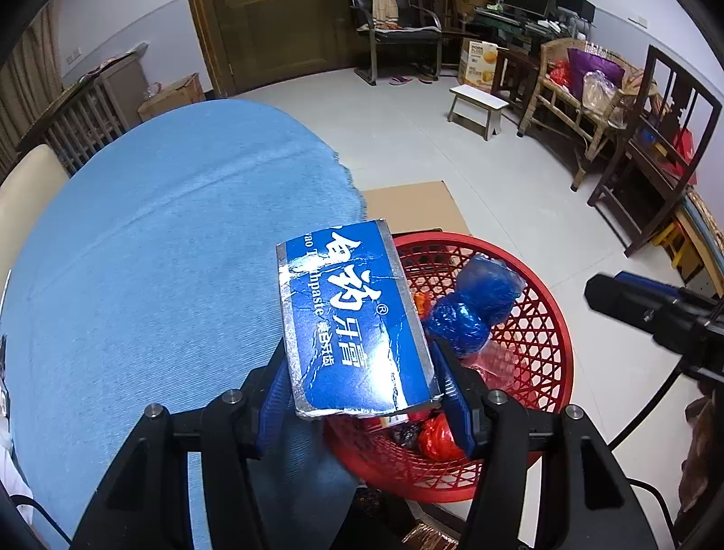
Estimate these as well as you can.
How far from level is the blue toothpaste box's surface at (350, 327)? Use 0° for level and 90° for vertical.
3°

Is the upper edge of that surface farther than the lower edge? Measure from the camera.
Yes

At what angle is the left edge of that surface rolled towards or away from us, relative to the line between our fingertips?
0°

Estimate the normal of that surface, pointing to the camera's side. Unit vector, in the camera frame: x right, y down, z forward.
(0.01, -0.52, -0.86)

